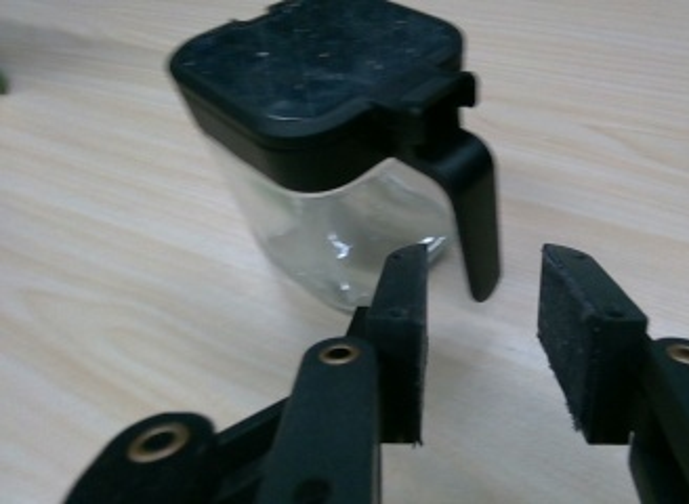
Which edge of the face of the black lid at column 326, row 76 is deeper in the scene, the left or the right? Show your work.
Normal (right, down, forward): [-0.20, -0.59, -0.78]
Result: Left
